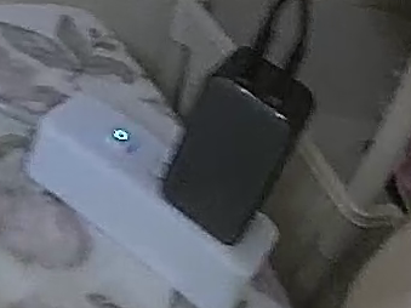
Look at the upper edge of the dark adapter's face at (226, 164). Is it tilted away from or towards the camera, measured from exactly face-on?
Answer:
Towards.
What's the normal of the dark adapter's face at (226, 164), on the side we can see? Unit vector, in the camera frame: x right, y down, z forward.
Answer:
(-0.35, 0.43, -0.83)
